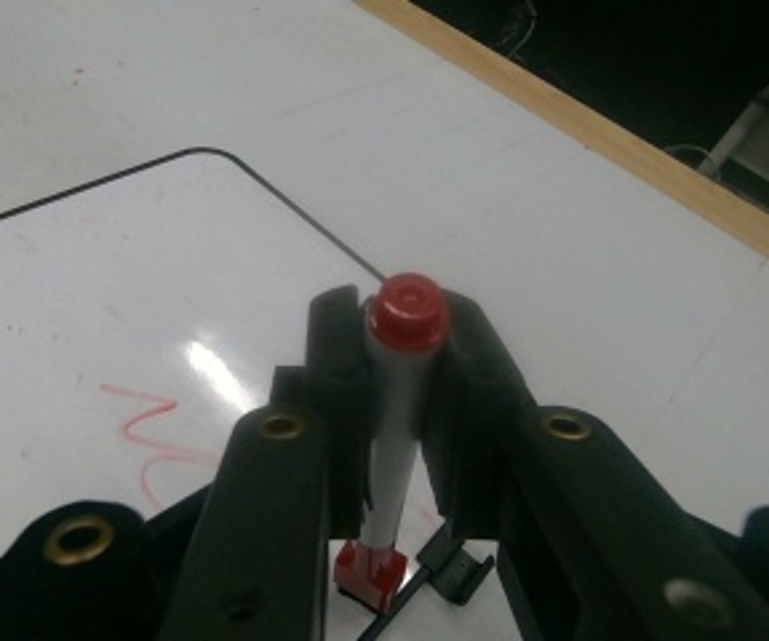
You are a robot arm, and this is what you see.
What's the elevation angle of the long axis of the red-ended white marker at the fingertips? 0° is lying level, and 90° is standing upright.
76 degrees
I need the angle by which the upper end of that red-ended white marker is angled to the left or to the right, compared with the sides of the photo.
9 degrees right
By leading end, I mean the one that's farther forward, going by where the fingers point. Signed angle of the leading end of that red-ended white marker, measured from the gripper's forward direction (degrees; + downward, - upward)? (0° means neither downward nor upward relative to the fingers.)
70
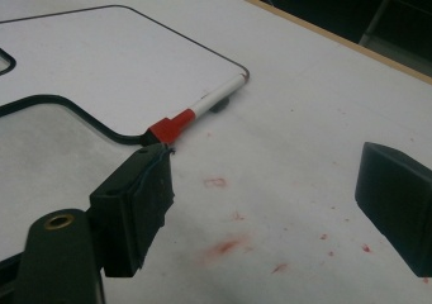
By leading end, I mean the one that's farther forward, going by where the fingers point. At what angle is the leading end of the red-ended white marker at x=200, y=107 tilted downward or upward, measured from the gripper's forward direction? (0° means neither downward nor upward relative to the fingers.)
22 degrees up
